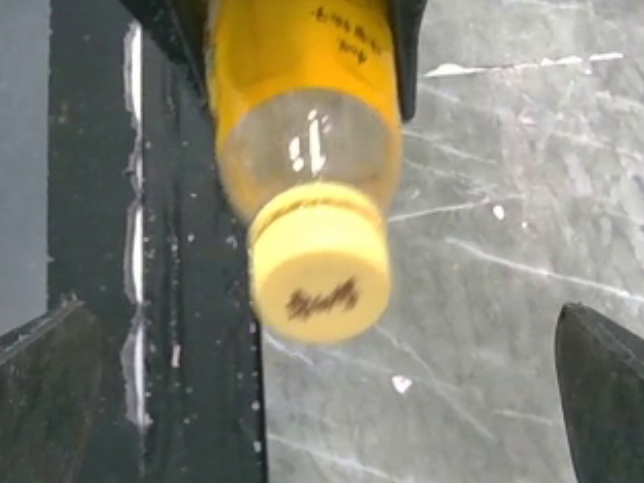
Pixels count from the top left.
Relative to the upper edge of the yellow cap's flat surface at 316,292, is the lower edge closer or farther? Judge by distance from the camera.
farther
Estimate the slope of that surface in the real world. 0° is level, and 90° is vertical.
49°
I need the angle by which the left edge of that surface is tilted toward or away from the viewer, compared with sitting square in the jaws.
toward by 9°
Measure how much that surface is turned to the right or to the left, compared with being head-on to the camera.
right by 8°
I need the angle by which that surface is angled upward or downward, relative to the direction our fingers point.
up by 16°
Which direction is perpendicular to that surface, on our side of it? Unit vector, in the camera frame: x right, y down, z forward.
(0.11, 0.57, -0.81)
